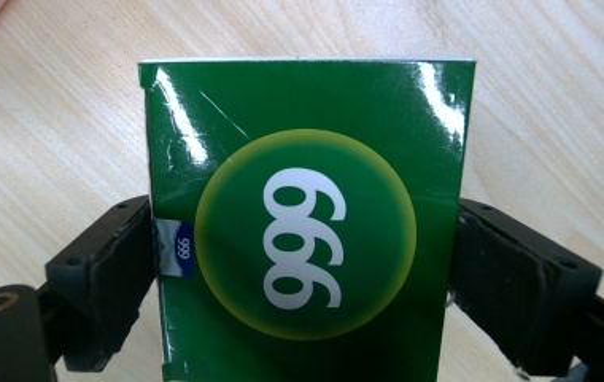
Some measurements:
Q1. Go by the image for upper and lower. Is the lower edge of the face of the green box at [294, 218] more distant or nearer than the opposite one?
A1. more distant

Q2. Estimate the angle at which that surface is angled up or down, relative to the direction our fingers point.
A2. 5° up

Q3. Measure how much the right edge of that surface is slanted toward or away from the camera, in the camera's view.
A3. 1° away from the camera

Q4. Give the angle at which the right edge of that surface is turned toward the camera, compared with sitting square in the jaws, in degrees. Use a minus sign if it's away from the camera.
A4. 4

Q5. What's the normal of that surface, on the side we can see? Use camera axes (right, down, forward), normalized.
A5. (0.04, 0.22, -0.97)

